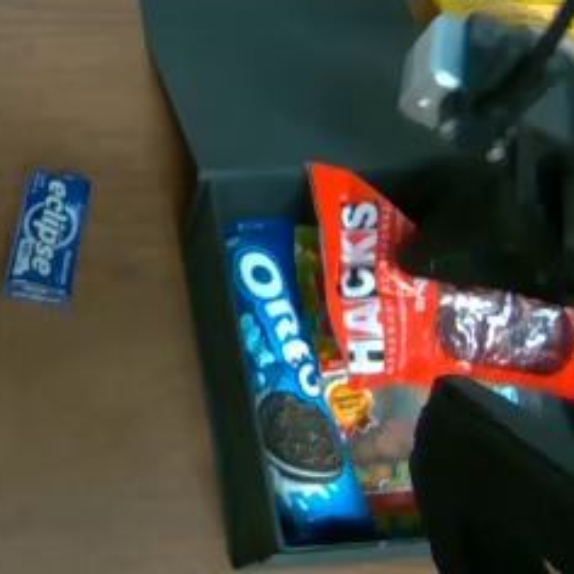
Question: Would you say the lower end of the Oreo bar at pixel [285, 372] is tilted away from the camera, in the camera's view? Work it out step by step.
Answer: Ends: lower [323, 542]; upper [252, 221]
Axis, upper to lower (right, down, forward): (0.19, 0.88, -0.44)
Result: No.

